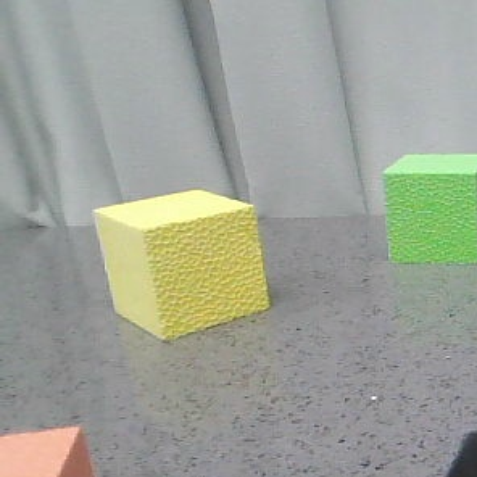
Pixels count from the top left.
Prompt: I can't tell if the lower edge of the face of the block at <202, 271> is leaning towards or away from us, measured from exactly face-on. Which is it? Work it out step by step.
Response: Normal (right, down, forward): (0.45, 0.18, -0.87)
Result: Away from us.

